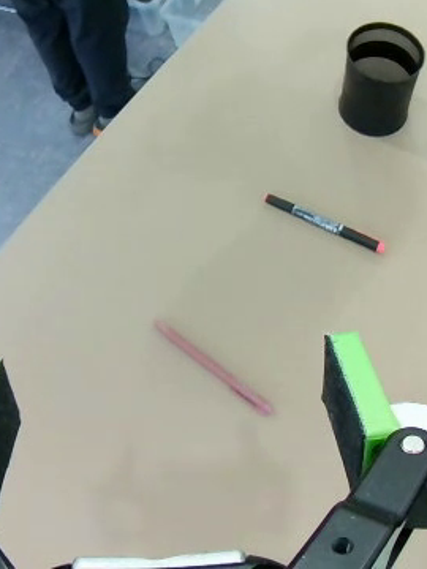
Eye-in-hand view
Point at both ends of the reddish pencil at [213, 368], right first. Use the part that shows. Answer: [271, 413] and [156, 322]
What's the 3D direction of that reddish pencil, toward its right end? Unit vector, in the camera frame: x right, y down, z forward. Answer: x=0.77, y=0.58, z=-0.27
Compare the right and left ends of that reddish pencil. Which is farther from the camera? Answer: the left end
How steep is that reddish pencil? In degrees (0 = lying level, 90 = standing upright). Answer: 1°
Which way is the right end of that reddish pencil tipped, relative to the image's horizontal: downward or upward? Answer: downward
